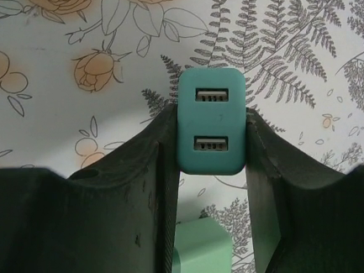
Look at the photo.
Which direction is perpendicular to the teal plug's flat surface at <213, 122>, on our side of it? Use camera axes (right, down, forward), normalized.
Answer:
[-0.07, 0.00, -1.00]
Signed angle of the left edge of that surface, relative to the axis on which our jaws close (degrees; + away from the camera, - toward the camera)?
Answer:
-1
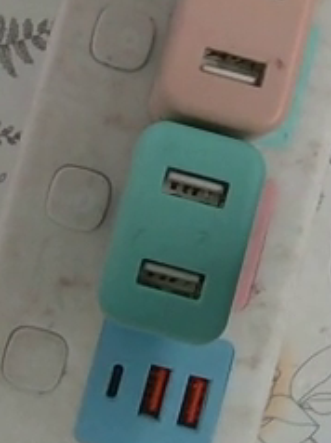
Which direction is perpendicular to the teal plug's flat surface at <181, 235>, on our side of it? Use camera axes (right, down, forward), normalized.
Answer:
[0.05, 0.06, -1.00]
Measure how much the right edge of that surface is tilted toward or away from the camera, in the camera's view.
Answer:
Away from the camera by 4°
